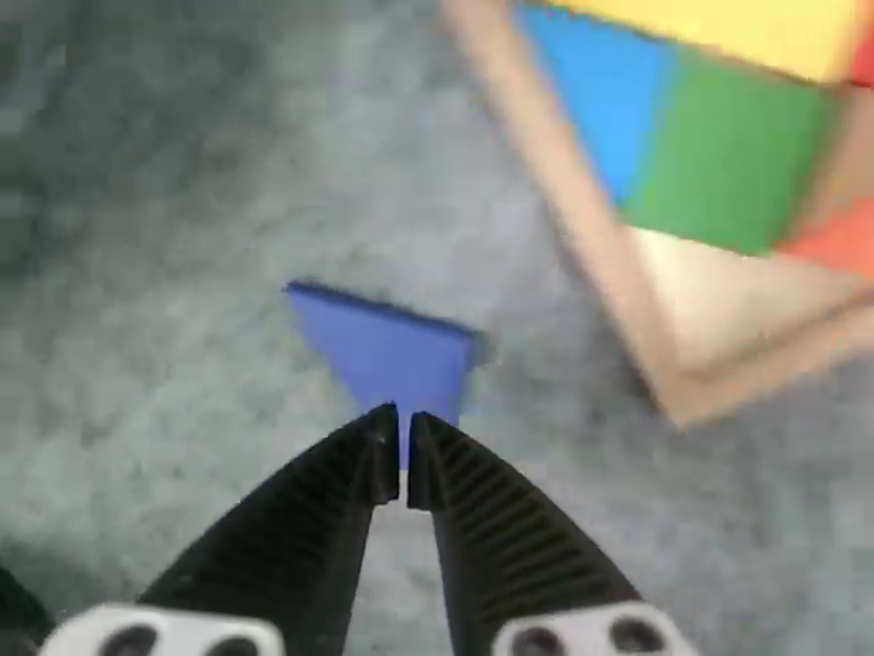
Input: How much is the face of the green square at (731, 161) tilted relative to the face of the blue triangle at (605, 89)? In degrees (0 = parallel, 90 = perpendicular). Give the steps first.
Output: Normal (right, down, forward): (0.00, 0.42, -0.91)
Other normal: (-0.01, 0.39, -0.92)
Result: 2°
